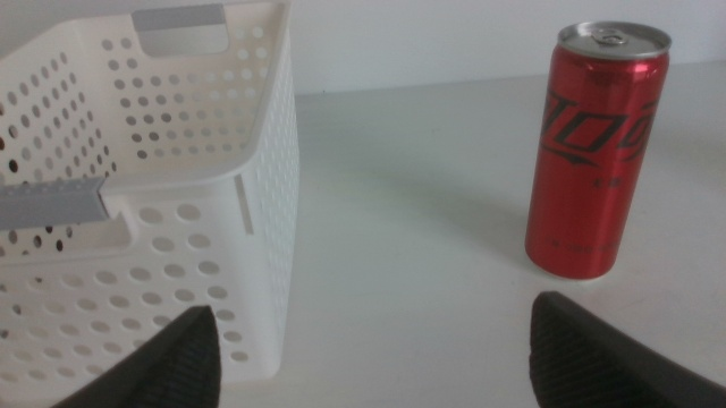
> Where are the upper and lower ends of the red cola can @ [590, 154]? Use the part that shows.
[617, 22] and [566, 277]
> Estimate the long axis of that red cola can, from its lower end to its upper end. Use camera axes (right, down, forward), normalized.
(-0.09, -0.81, -0.58)
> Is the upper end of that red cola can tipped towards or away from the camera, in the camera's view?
Towards
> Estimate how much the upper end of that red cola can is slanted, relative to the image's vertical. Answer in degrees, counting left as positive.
-11
